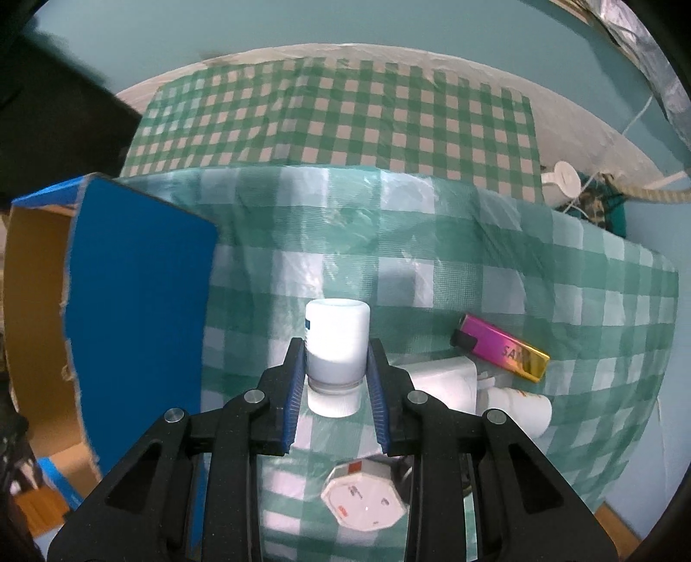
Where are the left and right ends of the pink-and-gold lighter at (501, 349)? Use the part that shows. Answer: (456, 326) and (544, 371)
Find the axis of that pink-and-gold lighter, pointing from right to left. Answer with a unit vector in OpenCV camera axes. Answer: x=-0.89, y=-0.44, z=0.10
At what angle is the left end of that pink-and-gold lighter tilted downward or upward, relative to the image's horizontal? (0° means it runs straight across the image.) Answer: 27° upward.
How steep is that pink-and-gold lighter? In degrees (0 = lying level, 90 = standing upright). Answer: 1°.
